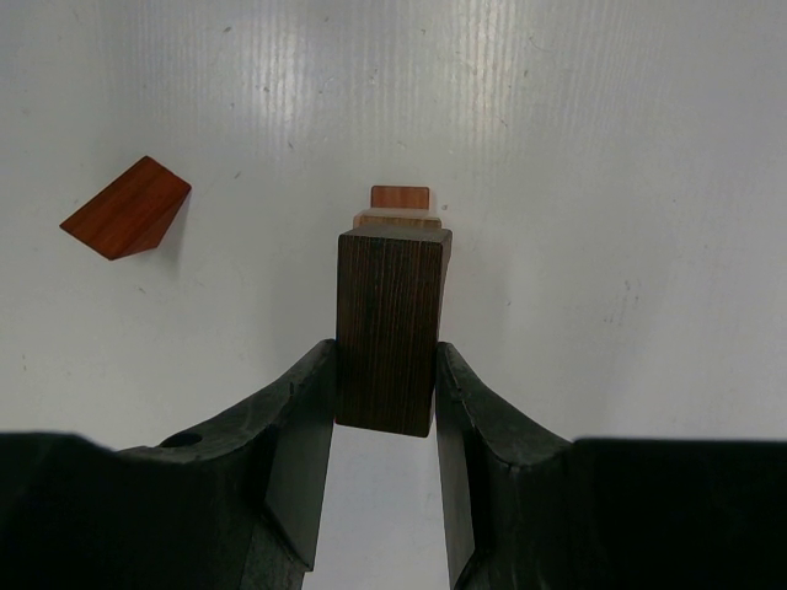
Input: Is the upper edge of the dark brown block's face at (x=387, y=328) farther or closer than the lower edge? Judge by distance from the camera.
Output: closer
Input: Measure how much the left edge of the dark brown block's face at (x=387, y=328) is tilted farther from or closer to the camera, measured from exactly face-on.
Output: 7° farther from the camera
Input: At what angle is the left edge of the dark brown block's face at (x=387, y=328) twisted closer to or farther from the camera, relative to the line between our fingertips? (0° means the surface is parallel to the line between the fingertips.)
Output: 4° farther from the camera
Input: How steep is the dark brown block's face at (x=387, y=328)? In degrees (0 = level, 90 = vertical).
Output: 3°
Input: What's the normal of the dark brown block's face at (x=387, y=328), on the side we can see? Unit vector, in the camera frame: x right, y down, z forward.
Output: (-0.10, 0.27, -0.96)
